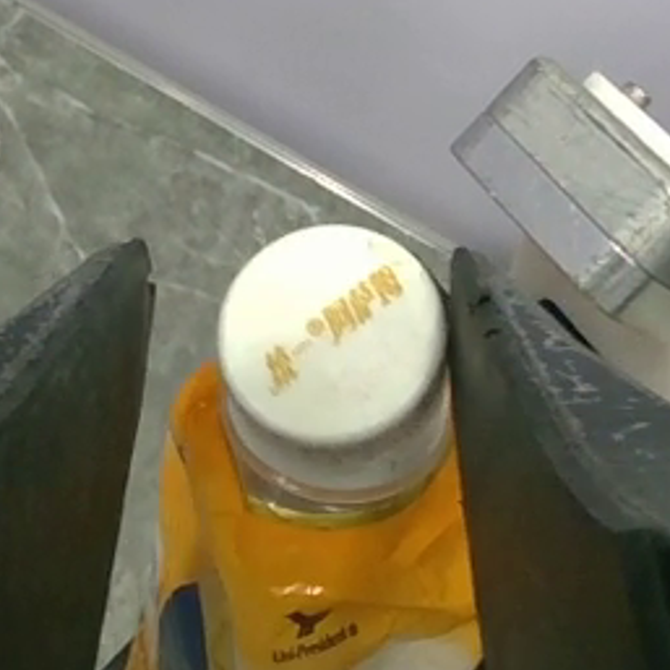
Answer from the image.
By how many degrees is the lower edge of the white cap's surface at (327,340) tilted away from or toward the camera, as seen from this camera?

toward by 15 degrees

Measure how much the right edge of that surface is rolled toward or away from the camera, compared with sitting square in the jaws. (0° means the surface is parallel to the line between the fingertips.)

toward by 3 degrees

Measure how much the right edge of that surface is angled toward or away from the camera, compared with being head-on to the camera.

toward by 4 degrees

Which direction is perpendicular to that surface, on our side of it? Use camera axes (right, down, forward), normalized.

(-0.06, -0.26, -0.96)

